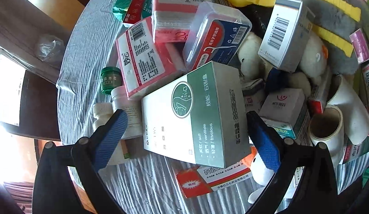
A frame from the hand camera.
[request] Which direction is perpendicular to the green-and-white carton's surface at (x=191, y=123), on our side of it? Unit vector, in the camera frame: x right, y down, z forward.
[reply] x=-0.80, y=0.01, z=-0.59
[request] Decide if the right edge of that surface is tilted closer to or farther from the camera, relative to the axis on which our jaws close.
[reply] closer to the camera
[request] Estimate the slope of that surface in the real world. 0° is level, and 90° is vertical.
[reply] 37 degrees
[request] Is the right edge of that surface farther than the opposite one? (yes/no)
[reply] no
